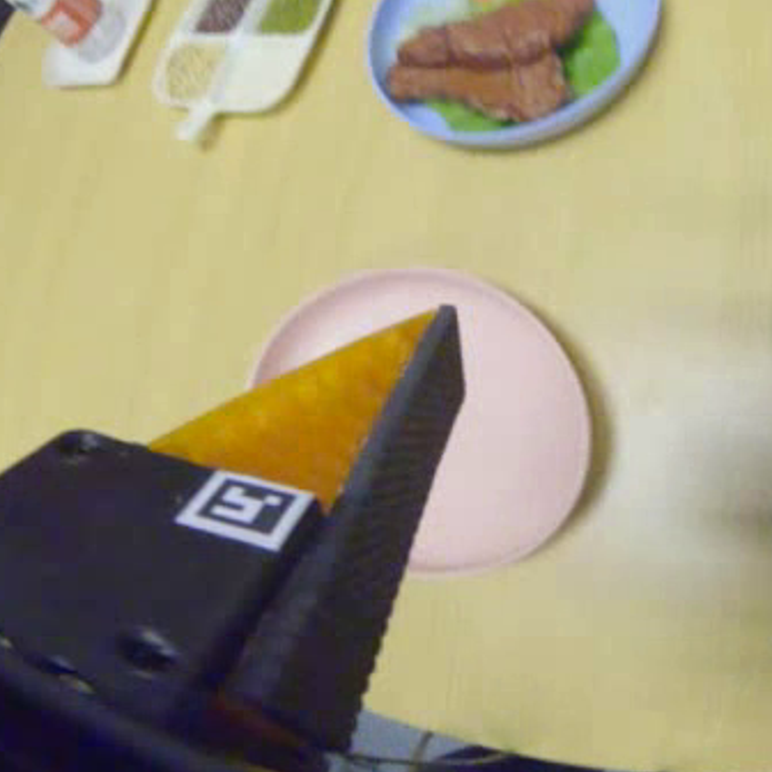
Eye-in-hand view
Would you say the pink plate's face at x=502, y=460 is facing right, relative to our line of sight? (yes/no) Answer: No.
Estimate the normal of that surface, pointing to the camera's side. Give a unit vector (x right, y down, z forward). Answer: (-0.50, -0.12, -0.86)
